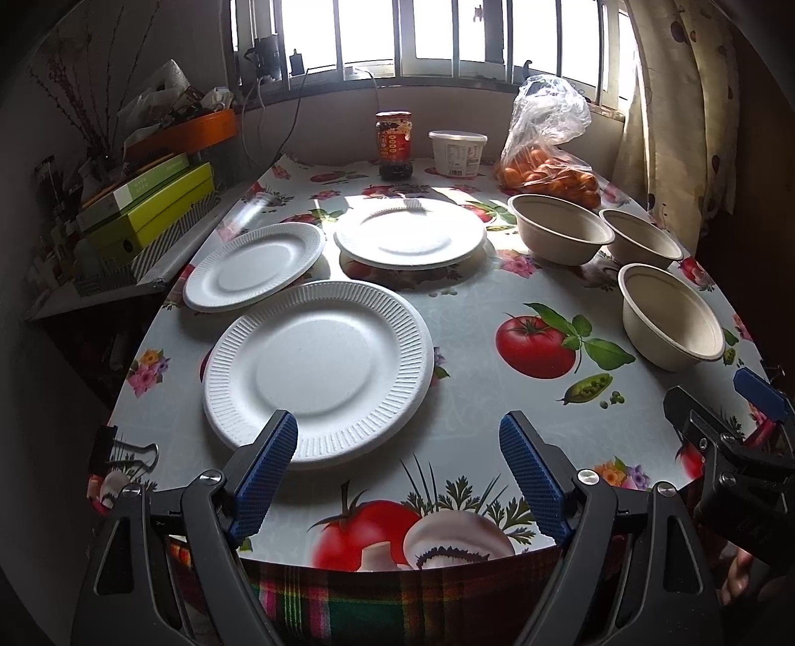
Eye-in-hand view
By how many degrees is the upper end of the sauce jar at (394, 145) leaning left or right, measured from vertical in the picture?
left by 3 degrees
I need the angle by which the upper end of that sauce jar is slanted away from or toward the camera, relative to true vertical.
0 degrees
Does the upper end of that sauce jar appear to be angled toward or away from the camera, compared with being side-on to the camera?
toward the camera
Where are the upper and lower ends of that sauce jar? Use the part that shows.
(392, 111) and (396, 180)
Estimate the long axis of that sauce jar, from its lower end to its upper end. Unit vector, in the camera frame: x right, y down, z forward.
x=-0.04, y=-0.72, z=-0.69
